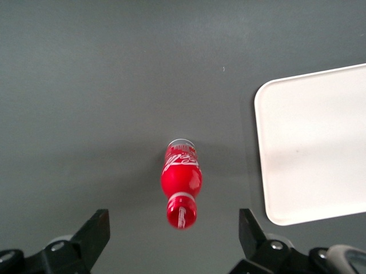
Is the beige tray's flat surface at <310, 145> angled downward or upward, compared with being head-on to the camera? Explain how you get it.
Normal (right, down, forward): x=0.01, y=0.22, z=-0.98
Result: down

